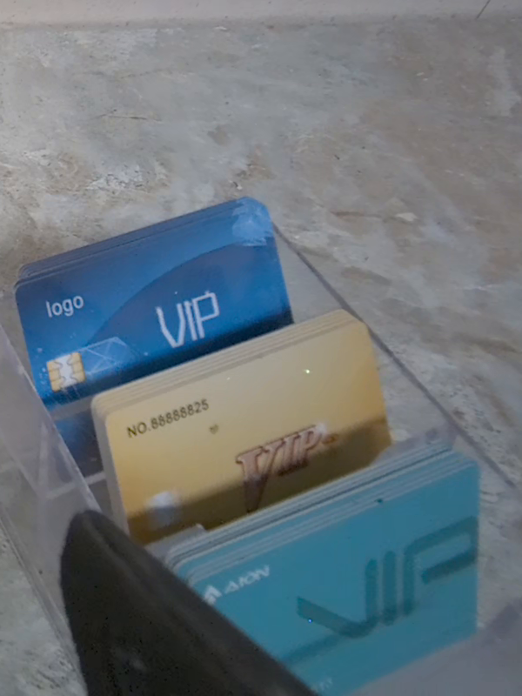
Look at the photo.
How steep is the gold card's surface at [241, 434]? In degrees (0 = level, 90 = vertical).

46°

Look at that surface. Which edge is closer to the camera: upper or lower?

upper

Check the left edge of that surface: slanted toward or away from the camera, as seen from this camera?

toward

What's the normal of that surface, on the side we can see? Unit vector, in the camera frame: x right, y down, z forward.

[0.75, 0.11, -0.66]

